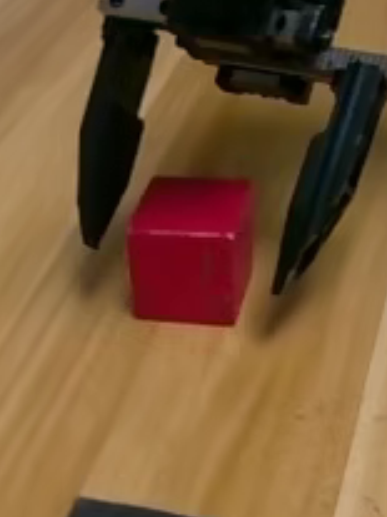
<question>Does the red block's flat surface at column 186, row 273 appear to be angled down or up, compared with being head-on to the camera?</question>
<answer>down</answer>
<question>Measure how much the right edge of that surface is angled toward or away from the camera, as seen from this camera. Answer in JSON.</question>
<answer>{"direction": "toward", "degrees": 14}</answer>
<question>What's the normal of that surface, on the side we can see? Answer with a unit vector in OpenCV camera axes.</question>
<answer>[-0.21, 0.48, -0.85]</answer>
